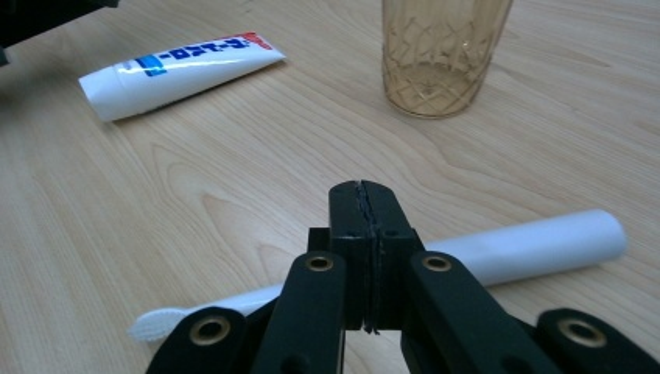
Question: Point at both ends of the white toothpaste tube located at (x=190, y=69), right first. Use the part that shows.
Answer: (x=279, y=42) and (x=89, y=99)

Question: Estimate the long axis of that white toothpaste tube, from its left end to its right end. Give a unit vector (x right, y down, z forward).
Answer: x=0.84, y=-0.42, z=0.35

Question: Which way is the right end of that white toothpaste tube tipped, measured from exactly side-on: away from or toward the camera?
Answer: away from the camera

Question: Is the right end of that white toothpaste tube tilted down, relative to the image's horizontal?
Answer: no

